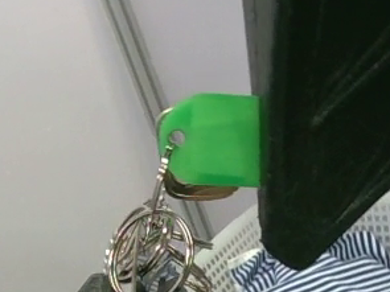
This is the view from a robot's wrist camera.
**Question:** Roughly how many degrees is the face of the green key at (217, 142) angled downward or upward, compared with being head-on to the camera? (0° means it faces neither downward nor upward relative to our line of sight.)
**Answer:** 7° down

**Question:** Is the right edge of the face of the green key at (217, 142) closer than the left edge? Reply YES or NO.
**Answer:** NO

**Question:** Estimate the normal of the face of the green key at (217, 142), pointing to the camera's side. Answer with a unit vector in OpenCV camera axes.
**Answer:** x=0.17, y=0.13, z=-0.98

